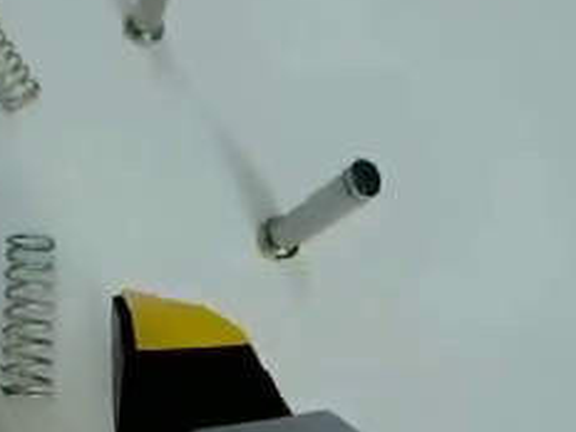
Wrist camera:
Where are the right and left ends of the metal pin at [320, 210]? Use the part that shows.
[377, 168] and [260, 249]
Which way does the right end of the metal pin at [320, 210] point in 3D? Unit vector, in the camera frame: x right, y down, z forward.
(0.45, -0.31, -0.84)
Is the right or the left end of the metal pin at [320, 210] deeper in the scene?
The left end
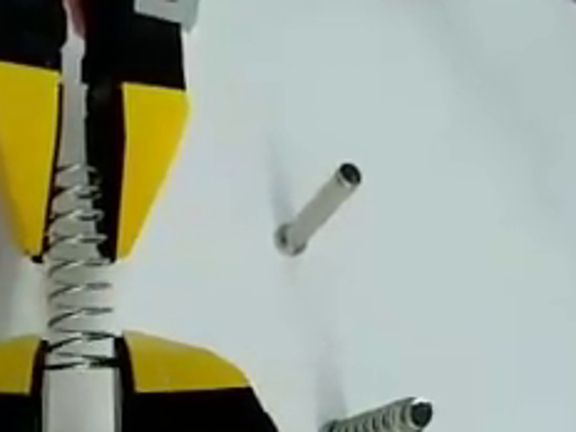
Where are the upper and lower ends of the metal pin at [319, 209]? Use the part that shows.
[356, 167] and [280, 250]
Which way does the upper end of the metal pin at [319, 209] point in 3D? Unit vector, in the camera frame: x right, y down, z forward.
(0.41, -0.48, -0.78)
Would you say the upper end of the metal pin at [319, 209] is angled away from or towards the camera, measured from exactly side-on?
Towards the camera
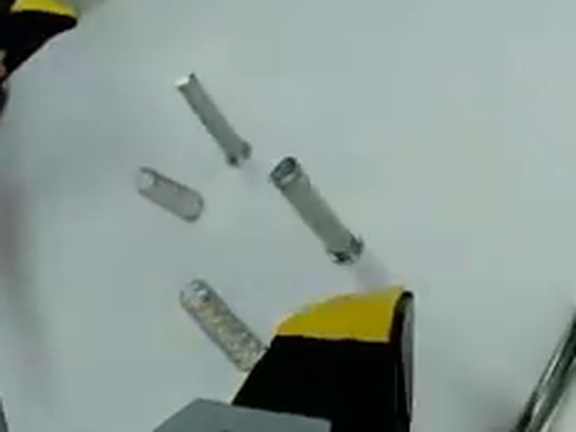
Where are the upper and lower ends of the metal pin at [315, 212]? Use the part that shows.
[276, 163] and [356, 259]
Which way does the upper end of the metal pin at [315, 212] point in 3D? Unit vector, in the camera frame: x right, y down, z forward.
(-0.47, -0.53, -0.71)
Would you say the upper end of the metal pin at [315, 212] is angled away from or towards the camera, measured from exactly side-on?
Towards the camera
